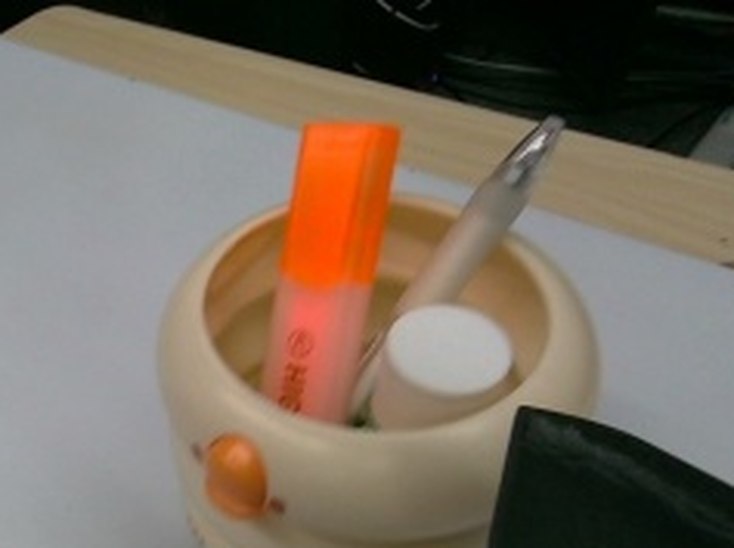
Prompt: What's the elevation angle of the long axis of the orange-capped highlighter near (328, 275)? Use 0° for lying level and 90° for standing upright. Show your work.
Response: Ends: upper (356, 123); lower (302, 416)
Axis, lower to upper (right, down, forward): x=0.16, y=-0.96, z=-0.22
Up: x=0.08, y=-0.72, z=-0.69
Result: 59 degrees

